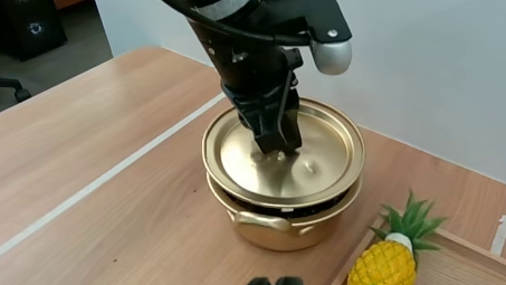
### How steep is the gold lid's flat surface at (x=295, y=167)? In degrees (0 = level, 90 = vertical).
5 degrees

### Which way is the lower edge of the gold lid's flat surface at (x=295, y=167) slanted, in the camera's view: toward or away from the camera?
toward

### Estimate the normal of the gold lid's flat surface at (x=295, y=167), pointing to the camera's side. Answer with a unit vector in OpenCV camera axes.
x=0.03, y=-0.75, z=-0.66

